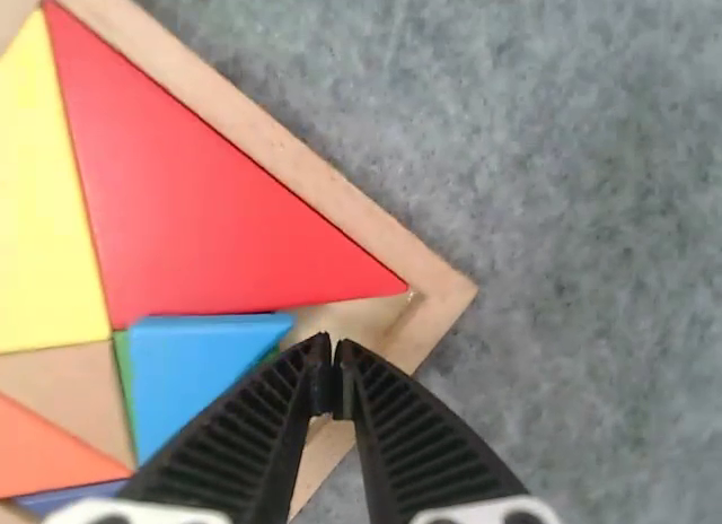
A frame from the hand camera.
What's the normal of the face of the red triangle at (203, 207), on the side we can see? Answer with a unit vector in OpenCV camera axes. (0.13, 0.20, -0.97)
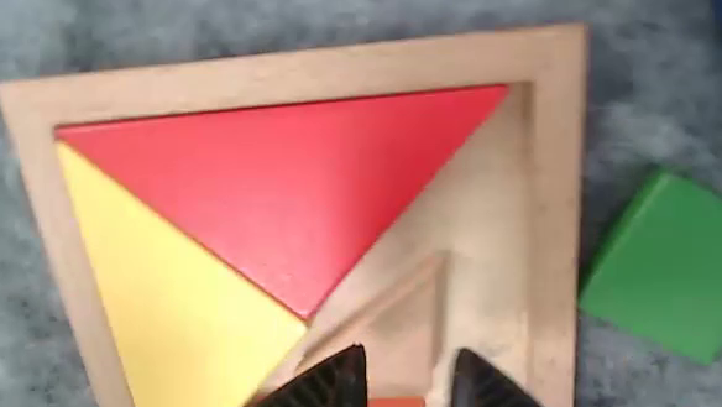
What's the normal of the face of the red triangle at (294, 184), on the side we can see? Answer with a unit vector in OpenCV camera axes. (-0.14, 0.25, -0.96)
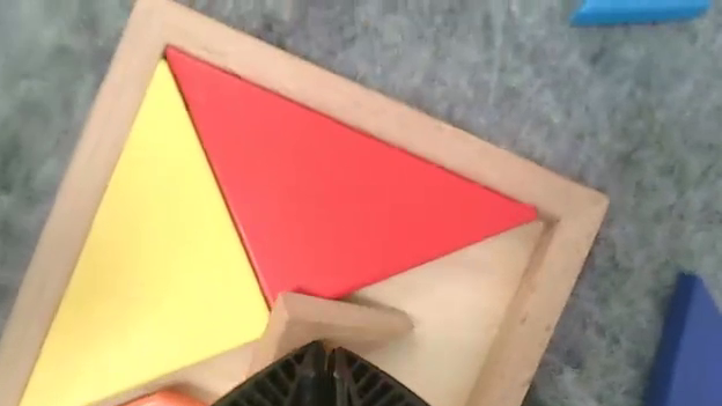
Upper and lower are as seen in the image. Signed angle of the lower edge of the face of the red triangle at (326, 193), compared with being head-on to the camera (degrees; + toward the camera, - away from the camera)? 4
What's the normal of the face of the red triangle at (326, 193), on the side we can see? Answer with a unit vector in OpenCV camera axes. (0.09, -0.06, -0.99)
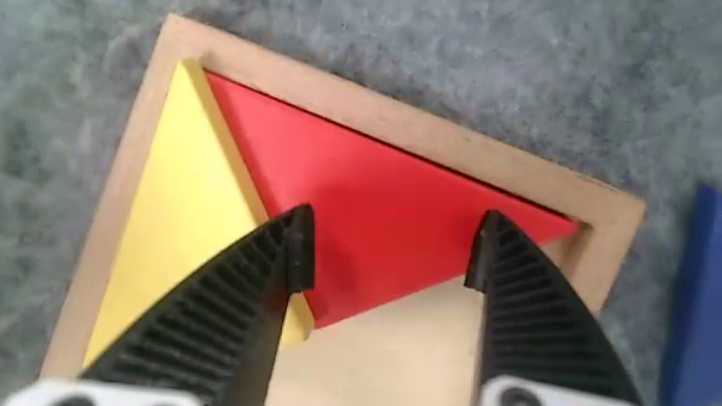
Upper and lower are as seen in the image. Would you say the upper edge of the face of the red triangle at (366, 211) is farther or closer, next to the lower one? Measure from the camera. Closer.
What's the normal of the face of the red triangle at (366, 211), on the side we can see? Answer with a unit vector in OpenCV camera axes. (-0.02, 0.25, -0.97)
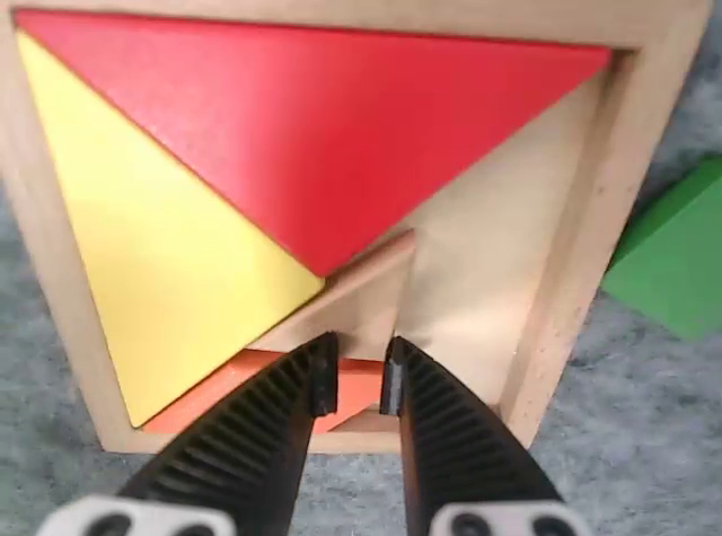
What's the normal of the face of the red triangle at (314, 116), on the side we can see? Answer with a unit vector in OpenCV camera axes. (0.05, 0.57, -0.82)
